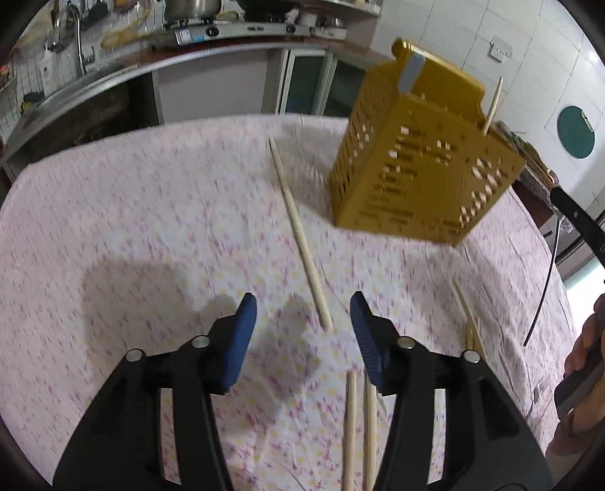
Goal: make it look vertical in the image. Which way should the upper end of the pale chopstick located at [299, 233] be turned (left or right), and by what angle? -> Turn it 17° right
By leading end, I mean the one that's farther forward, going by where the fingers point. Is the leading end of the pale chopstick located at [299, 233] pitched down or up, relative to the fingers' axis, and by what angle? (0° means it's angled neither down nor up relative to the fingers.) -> 44° up
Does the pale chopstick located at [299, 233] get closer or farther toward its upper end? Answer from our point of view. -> Farther
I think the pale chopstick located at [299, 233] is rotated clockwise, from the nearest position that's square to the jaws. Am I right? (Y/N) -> N
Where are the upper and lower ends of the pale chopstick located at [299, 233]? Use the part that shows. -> [270, 136] and [329, 330]
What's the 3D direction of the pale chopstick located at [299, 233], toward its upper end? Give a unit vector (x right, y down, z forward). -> (-0.25, -0.84, 0.47)
